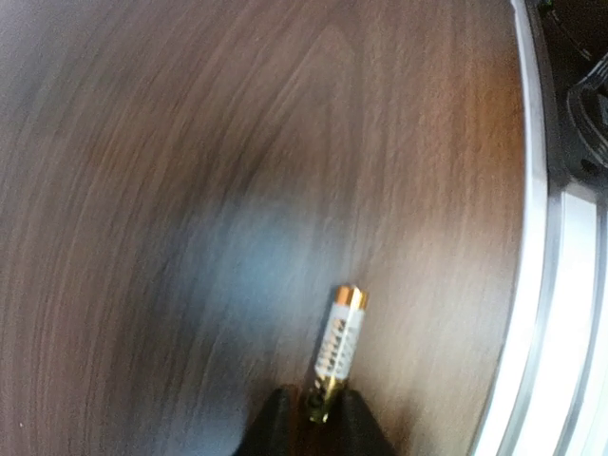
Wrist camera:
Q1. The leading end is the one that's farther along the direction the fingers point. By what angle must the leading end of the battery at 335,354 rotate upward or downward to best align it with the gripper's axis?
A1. turn it 58° down

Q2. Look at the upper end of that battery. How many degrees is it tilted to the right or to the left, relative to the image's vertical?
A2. 17° right

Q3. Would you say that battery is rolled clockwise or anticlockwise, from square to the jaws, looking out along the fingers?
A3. clockwise

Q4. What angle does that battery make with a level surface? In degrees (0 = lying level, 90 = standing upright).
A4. 3°

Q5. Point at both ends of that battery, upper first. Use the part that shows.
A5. 355,286 and 314,422

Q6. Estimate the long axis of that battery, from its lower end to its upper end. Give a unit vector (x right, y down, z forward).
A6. (0.27, -0.95, 0.15)

